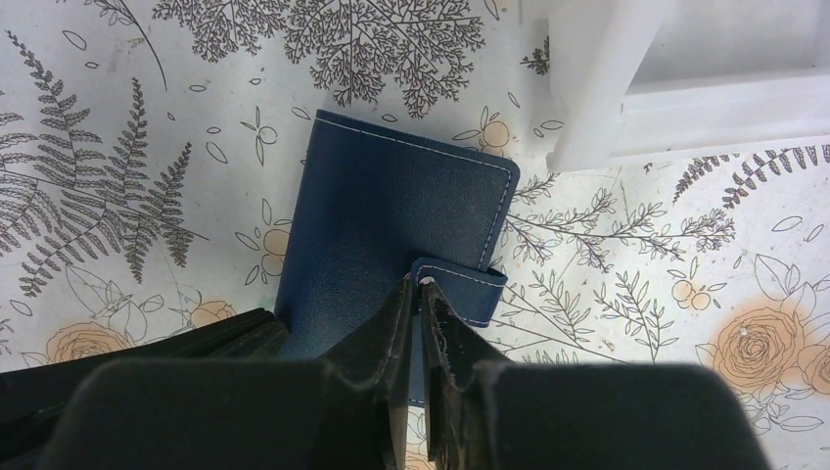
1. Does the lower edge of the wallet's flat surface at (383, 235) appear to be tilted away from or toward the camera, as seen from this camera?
Away.
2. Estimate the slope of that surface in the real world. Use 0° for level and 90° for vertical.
2 degrees.
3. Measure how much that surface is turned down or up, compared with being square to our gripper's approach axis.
36 degrees up.
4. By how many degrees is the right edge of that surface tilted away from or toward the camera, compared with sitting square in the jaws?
0 degrees.
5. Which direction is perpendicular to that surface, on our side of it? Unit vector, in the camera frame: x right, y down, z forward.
(-0.01, 0.23, -0.97)
